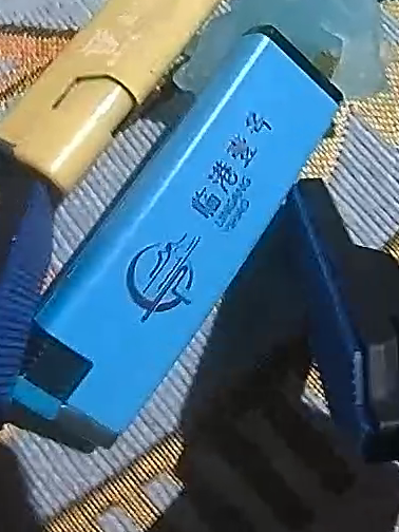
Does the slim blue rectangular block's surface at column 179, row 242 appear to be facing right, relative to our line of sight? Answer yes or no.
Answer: yes
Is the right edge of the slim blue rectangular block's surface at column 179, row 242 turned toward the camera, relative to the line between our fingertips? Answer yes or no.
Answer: no
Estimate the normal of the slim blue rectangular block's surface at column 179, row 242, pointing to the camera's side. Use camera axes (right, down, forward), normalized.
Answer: (0.48, 0.13, -0.87)
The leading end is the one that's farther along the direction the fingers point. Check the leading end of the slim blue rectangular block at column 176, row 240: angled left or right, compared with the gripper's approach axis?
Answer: right
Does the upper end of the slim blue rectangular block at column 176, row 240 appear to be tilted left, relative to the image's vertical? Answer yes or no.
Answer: no
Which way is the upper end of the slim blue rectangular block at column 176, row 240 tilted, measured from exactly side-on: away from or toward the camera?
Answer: away from the camera
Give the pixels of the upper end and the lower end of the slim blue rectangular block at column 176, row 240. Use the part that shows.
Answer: column 299, row 49 and column 44, row 424
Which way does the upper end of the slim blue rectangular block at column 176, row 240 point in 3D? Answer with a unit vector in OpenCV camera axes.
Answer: (0.53, -0.83, 0.17)
